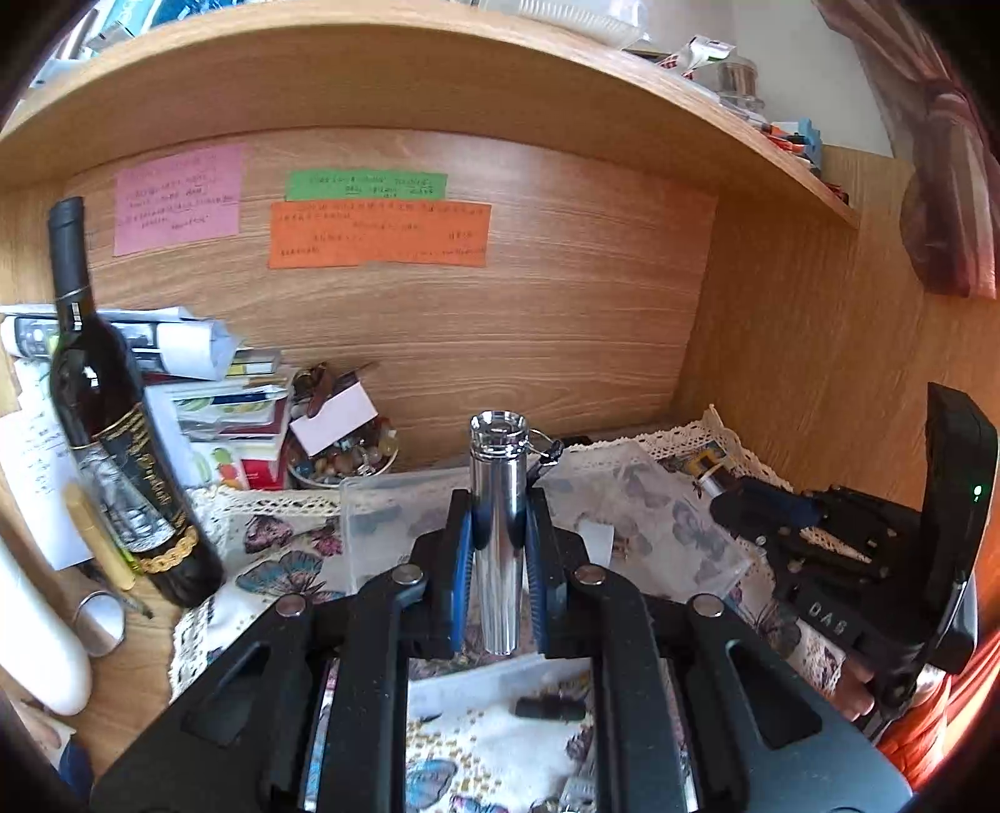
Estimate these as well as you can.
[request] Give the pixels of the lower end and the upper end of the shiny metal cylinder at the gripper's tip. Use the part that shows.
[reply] <503, 655> and <498, 411>
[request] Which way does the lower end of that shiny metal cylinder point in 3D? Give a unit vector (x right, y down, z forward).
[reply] [0.02, 0.98, 0.18]
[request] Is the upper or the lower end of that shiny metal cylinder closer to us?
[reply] The upper end.
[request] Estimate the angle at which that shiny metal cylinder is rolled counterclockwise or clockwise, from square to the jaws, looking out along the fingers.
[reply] 1 degree counterclockwise.
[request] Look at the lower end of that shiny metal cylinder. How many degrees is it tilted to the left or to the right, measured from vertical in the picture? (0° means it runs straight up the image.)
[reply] 1 degree to the right.
